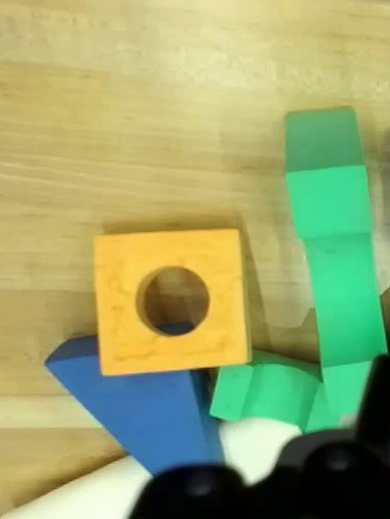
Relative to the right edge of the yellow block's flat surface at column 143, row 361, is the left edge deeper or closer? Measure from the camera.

Deeper.

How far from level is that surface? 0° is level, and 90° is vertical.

37°.

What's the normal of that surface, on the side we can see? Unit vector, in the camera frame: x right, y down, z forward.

(-0.19, -0.10, -0.98)

